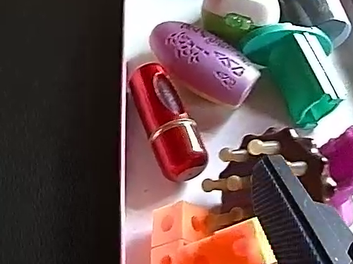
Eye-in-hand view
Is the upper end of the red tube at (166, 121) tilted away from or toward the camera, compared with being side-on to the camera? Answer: Away
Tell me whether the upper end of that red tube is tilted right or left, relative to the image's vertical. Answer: Left
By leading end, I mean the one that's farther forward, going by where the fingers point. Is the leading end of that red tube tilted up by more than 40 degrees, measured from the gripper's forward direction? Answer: No
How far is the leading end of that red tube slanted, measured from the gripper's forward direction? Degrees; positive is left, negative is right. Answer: 19
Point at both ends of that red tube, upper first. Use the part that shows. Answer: (141, 65) and (190, 178)
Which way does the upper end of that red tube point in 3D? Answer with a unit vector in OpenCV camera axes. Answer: x=-0.36, y=-0.82, z=0.45
